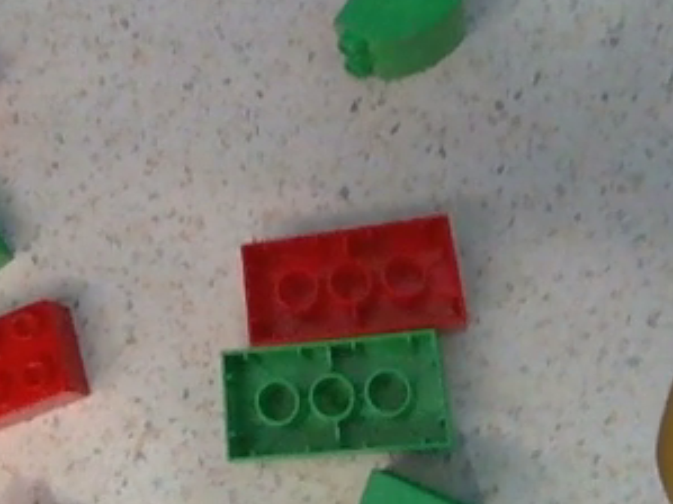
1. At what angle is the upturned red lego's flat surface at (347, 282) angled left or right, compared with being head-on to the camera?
5 degrees left
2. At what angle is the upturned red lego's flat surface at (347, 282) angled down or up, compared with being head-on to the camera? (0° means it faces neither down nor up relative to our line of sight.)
3 degrees up
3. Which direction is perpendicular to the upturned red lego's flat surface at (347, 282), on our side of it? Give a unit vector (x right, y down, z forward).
x=-0.10, y=-0.08, z=-0.99
